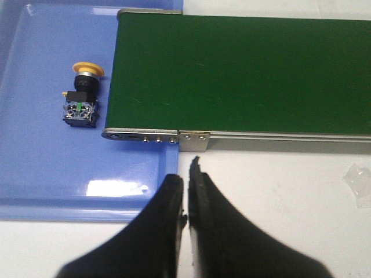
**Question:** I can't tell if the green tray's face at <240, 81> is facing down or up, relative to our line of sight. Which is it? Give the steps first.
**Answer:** Normal (right, down, forward): (0.01, -0.30, -0.95)
Result: up

